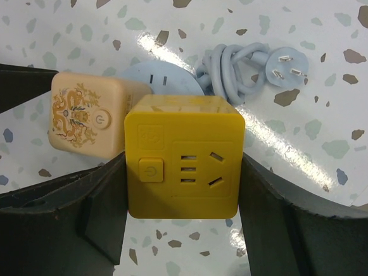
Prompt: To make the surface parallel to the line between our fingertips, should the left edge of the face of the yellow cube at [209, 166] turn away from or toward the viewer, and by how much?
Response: turn it 3 deg away from the viewer

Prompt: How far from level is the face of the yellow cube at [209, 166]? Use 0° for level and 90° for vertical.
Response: 14 deg

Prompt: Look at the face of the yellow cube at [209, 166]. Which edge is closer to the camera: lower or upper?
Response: the upper edge

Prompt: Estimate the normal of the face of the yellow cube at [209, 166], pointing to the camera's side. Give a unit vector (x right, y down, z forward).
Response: (0.04, 0.26, -0.96)

